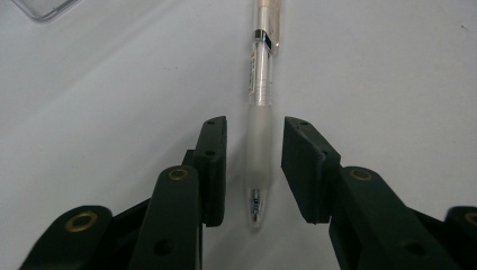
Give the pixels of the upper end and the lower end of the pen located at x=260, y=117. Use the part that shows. x=266, y=0 and x=254, y=226
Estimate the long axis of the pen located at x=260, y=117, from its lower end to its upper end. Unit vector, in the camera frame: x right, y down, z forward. [0.07, -0.97, 0.24]
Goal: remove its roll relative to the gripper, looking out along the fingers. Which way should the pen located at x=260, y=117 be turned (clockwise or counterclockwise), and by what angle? Turn it 5 deg counterclockwise.
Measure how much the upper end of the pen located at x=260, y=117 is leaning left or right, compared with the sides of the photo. 3 deg right.
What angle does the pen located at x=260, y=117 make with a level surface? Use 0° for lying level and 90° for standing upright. 1 deg.
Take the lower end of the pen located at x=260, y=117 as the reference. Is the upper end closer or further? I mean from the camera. Further.
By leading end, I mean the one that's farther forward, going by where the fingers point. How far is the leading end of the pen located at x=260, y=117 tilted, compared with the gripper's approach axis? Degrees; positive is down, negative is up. -59
